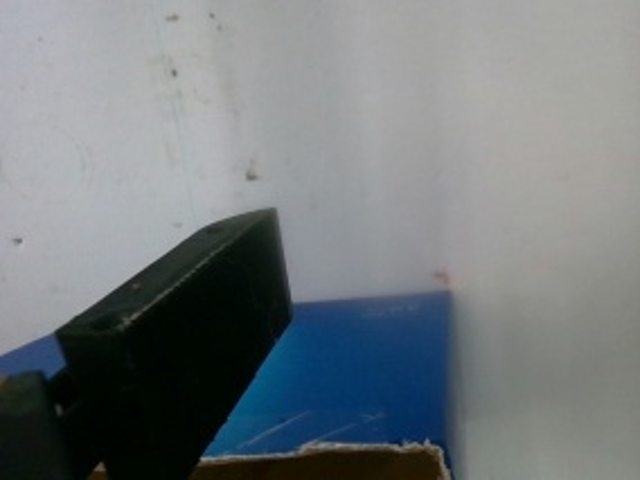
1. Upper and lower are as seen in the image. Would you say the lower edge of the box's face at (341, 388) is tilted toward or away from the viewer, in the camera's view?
Toward the viewer.
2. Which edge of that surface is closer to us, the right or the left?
The right edge.
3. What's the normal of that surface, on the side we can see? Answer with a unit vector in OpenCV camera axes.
[-0.11, -0.98, -0.18]
